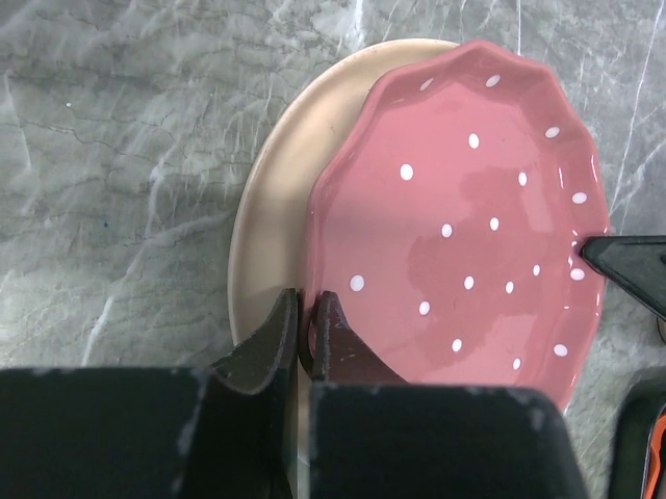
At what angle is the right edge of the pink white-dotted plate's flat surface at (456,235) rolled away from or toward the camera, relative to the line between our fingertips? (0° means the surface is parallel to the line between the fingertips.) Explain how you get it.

Normal (right, down, forward): [0.49, 0.09, -0.86]
Line between the fingertips: [1.00, 0.01, 0.00]
Result: 30 degrees away

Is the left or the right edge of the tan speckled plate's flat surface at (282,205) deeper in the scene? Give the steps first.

Normal (right, down, forward): [0.45, 0.06, -0.89]
Result: right

